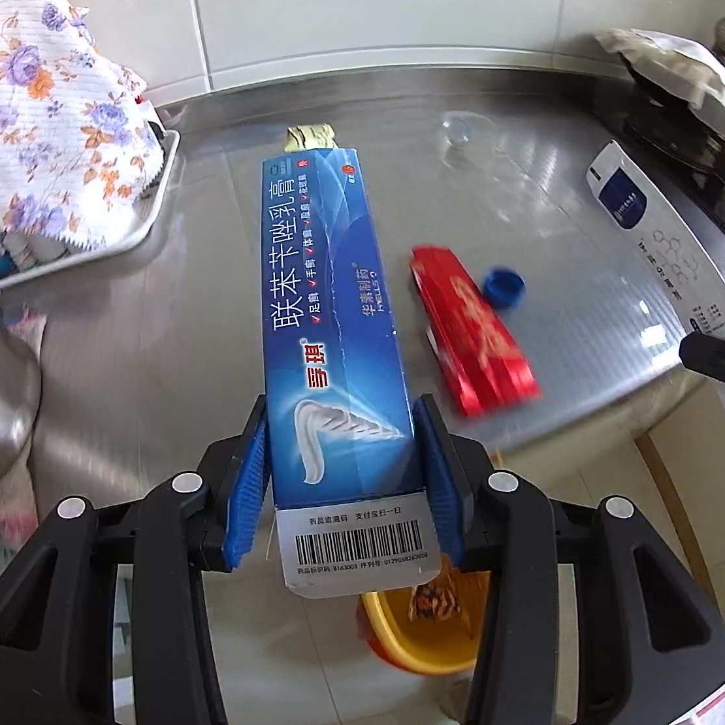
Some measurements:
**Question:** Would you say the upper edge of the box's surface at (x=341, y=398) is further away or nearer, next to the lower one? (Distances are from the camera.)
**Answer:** Further away

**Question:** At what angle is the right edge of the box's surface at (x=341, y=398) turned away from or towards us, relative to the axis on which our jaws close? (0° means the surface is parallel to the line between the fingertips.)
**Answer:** 1° towards

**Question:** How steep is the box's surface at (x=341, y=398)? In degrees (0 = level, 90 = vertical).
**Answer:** 11°

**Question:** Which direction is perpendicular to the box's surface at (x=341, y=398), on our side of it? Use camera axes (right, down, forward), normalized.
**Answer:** [0.04, -0.38, -0.93]

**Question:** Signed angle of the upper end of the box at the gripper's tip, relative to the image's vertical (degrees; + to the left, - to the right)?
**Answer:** 6

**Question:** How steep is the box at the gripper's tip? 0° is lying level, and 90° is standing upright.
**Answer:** 10°

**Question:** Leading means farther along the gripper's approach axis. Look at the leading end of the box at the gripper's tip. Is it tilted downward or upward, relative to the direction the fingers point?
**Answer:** Up

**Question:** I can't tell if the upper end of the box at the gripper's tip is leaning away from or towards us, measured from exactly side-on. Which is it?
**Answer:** Away

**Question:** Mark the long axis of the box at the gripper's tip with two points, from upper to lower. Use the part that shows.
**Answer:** (x=315, y=150) and (x=360, y=593)

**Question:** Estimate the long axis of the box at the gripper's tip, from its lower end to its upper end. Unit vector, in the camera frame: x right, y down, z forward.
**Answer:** [-0.12, -0.92, 0.37]

